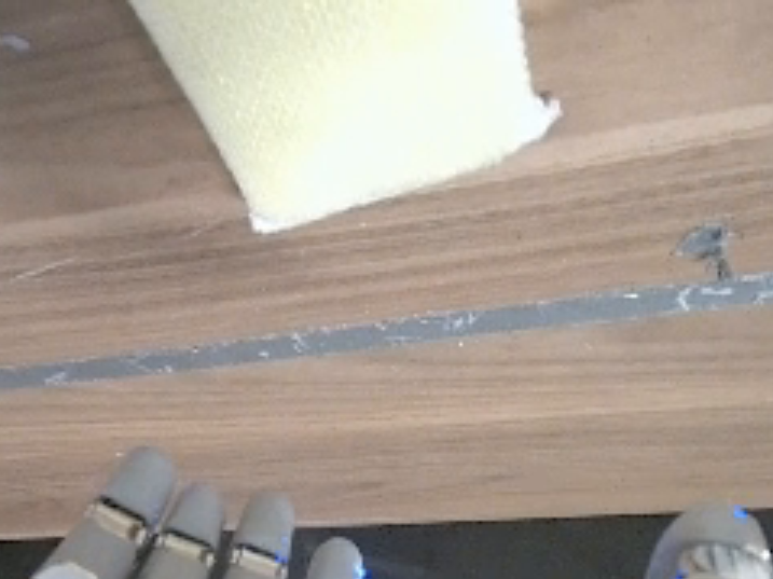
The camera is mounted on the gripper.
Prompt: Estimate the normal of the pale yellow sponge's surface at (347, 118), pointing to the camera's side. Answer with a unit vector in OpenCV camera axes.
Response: (0.05, 0.84, -0.54)

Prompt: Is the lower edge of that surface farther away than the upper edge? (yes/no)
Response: Yes

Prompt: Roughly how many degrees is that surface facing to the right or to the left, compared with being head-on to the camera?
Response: Right by 3 degrees

